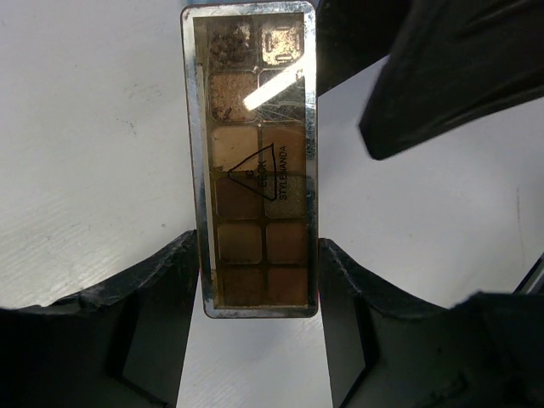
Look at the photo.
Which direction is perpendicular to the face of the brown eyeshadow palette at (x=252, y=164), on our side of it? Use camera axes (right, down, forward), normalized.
(-0.03, 0.20, -0.98)
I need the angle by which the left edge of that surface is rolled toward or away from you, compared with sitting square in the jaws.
1 degree away
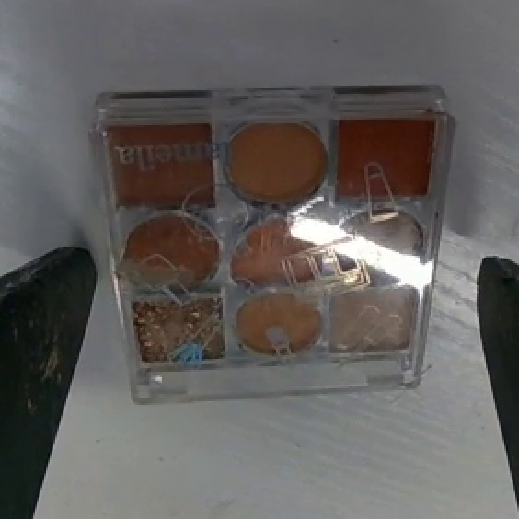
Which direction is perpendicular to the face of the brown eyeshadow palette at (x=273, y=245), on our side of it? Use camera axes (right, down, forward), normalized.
(0.08, 0.63, -0.78)
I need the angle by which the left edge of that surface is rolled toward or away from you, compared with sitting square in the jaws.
8 degrees toward
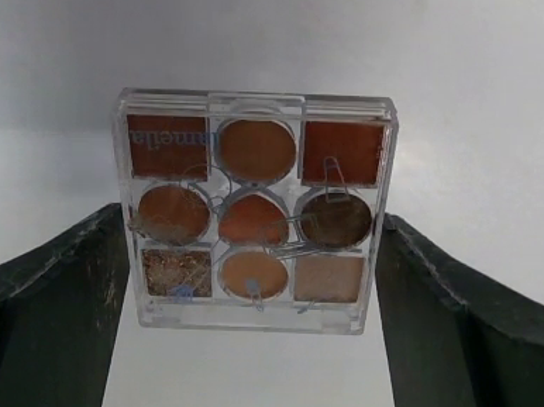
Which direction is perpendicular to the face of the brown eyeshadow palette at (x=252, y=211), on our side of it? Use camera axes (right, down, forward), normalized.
(-0.03, 0.61, -0.79)
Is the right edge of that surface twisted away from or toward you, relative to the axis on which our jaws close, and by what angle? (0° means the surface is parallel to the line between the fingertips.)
1 degree toward
